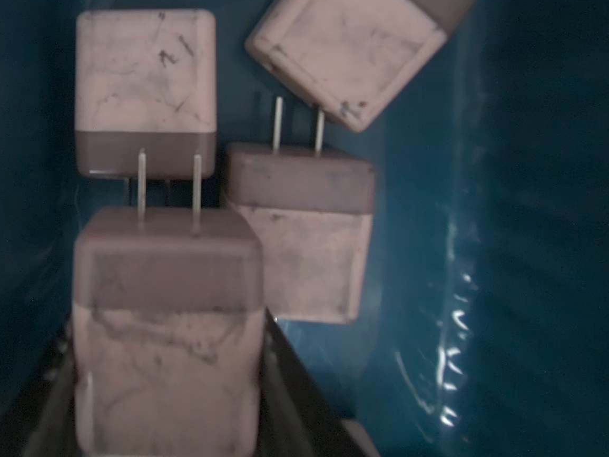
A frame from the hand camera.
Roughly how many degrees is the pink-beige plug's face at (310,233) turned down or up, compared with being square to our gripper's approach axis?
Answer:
24 deg up
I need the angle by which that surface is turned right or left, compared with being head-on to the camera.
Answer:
21 deg right
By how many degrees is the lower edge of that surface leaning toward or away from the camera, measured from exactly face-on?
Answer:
17 deg away
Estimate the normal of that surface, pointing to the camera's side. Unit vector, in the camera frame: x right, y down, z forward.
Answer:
(0.33, 0.26, -0.91)
